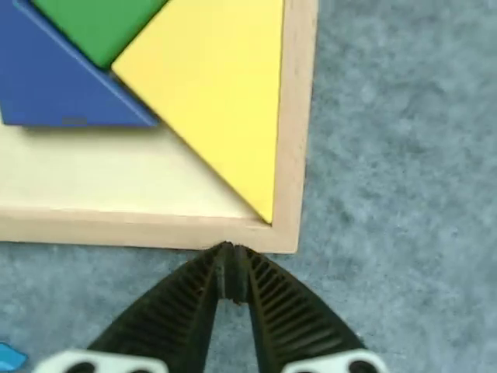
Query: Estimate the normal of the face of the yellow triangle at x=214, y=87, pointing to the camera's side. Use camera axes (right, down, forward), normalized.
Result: (-0.03, 0.34, -0.94)
